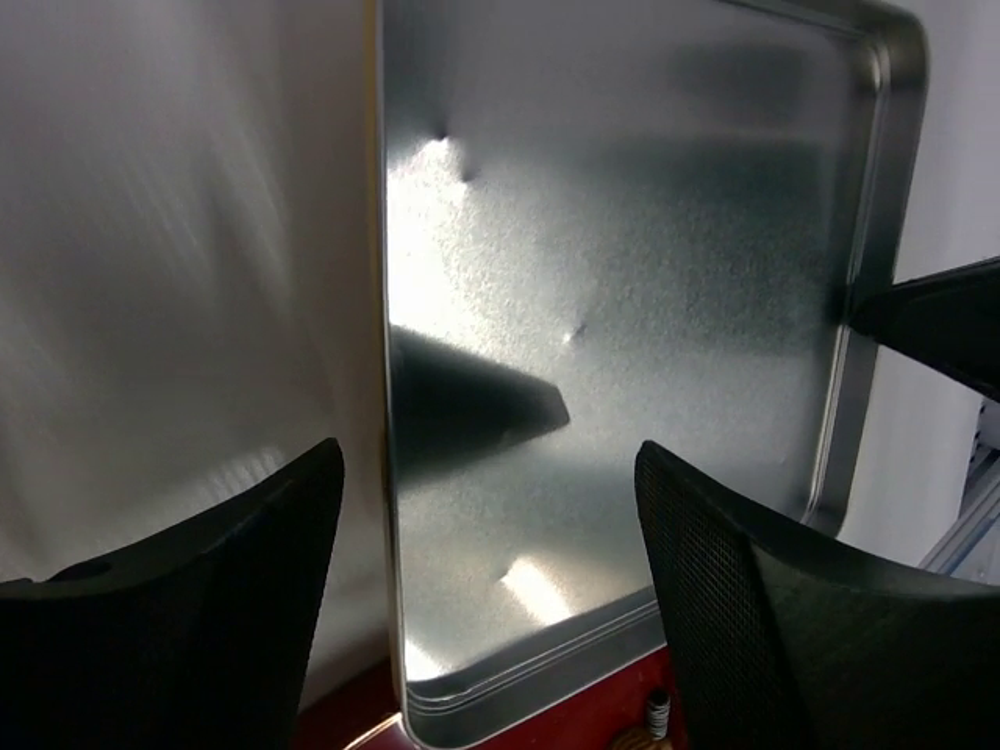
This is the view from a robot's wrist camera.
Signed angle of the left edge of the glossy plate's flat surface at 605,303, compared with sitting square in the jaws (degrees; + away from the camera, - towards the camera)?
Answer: -27
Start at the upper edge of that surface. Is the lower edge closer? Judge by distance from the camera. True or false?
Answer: false
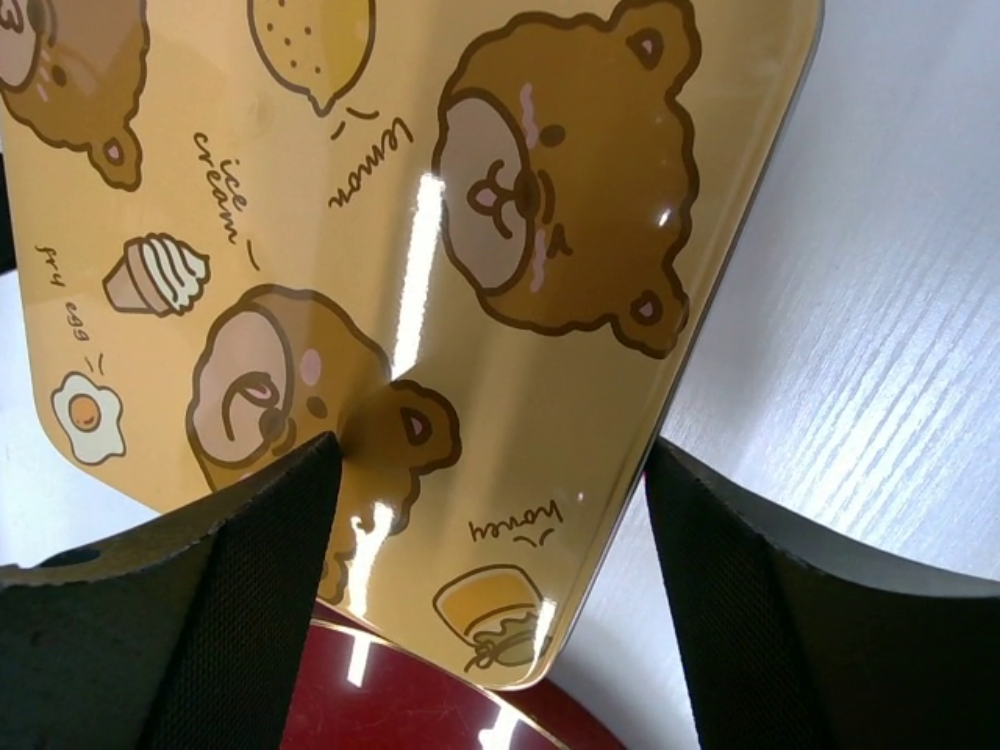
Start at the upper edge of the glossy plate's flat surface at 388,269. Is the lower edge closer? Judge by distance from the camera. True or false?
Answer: false
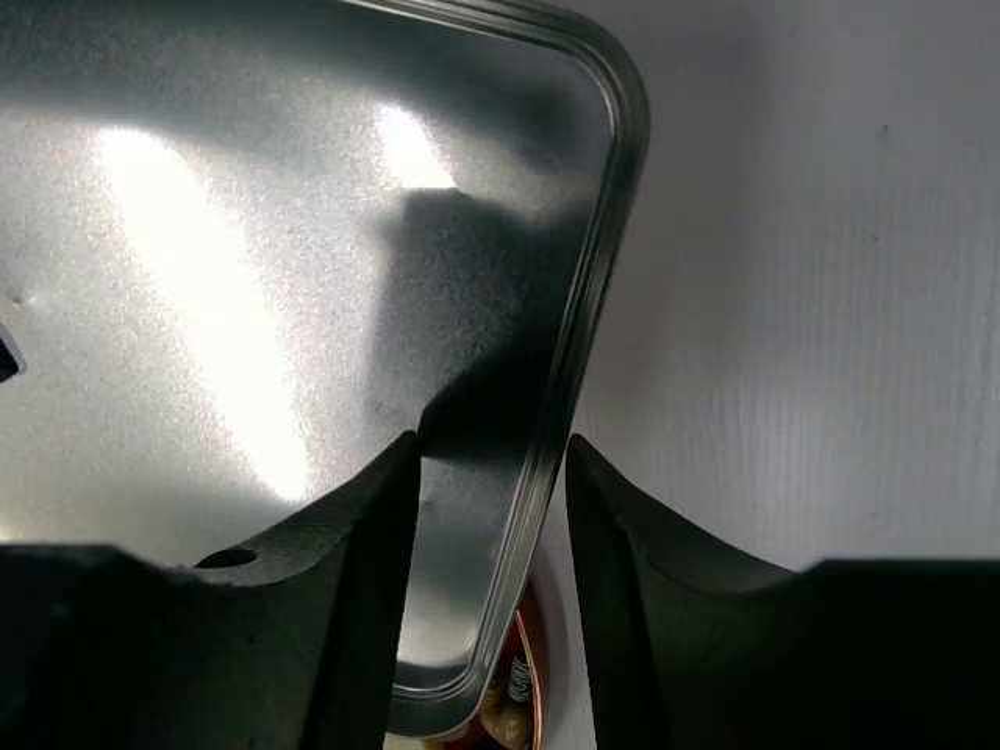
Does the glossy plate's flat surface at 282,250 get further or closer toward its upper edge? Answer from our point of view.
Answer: closer
